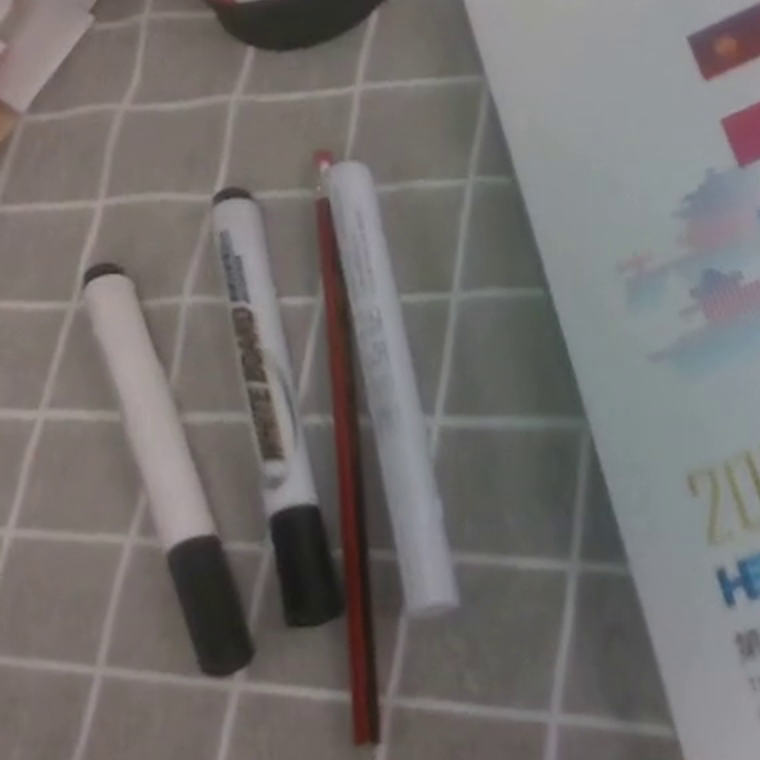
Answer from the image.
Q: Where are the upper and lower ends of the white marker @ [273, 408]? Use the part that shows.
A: [229, 188] and [316, 625]
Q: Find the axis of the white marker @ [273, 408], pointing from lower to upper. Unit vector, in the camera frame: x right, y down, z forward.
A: x=-0.21, y=-0.86, z=0.46
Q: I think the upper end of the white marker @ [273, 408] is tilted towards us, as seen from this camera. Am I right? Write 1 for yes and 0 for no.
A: 0
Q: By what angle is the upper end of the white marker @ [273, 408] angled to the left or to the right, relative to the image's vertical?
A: to the left by 11 degrees
